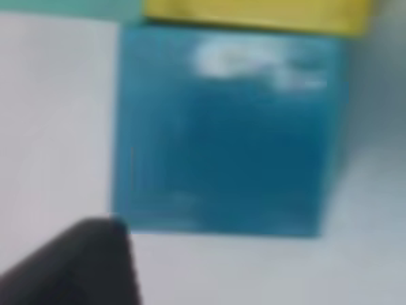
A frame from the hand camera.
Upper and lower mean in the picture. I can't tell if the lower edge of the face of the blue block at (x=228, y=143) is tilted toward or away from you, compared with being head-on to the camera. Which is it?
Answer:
away
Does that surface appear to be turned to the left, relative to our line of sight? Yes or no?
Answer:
yes
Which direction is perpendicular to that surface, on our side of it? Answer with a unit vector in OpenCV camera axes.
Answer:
[-0.22, 0.21, -0.95]
